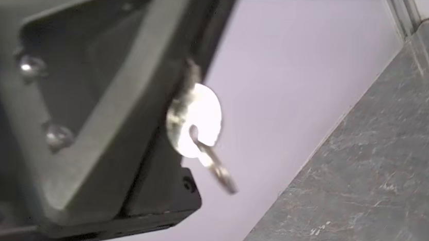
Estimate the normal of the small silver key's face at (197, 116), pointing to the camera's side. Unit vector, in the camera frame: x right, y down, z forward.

x=-0.50, y=-0.10, z=-0.86

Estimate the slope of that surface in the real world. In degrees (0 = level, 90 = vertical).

50°

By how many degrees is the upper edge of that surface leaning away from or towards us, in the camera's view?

7° away

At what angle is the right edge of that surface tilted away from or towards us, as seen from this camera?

32° towards

